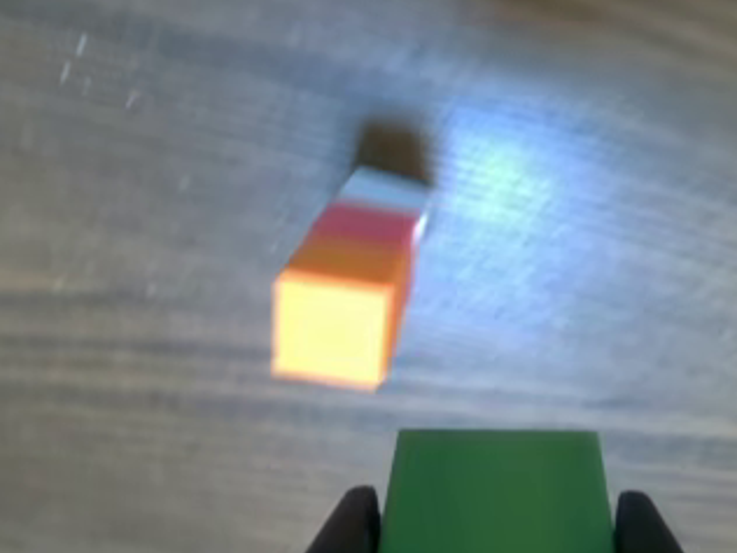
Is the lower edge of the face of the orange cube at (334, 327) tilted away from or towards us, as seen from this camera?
Away from us

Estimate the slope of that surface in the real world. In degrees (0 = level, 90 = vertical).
4 degrees

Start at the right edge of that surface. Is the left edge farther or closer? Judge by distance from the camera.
Farther

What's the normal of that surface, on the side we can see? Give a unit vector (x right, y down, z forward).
(-0.19, 0.46, -0.86)

